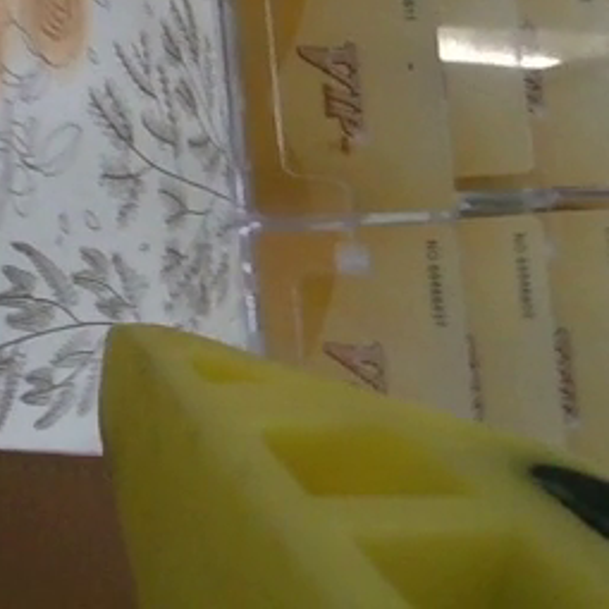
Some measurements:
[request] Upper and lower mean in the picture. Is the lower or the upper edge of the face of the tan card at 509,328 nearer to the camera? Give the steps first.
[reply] Normal (right, down, forward): (0.43, 0.18, -0.88)
Result: upper
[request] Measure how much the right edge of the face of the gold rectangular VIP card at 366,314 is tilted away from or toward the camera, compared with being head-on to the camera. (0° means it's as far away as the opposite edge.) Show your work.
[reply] Normal (right, down, forward): (0.19, 0.24, -0.95)
Result: 14° away
